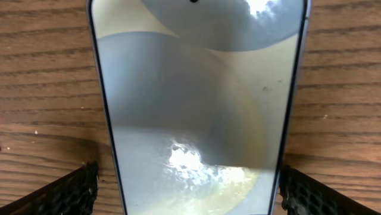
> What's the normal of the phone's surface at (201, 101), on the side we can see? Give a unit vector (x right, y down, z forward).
(-0.04, 0.34, -0.94)
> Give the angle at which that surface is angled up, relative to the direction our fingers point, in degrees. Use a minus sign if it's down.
6
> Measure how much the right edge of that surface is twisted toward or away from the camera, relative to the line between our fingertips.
2 degrees toward.
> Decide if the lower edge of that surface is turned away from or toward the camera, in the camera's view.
Away.
